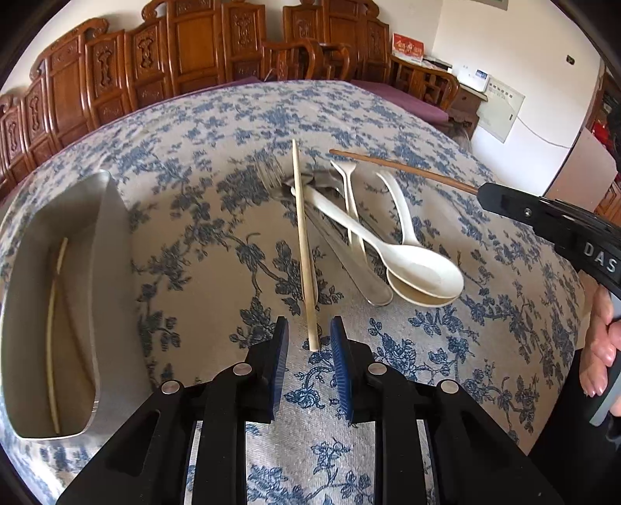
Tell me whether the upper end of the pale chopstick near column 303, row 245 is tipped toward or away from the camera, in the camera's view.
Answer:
away
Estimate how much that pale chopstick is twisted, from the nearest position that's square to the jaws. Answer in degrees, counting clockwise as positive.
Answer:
-7
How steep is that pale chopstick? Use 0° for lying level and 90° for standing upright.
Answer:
6°
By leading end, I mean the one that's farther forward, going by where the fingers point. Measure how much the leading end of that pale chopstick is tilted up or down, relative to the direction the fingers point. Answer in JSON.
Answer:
{"direction": "up", "degrees": 46}
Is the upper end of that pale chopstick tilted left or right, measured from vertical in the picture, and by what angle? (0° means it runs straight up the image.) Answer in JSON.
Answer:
{"direction": "left", "degrees": 5}
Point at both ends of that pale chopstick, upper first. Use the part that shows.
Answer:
column 294, row 139 and column 314, row 351
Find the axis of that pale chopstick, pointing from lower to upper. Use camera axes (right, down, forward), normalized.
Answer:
(-0.09, -0.85, 0.52)
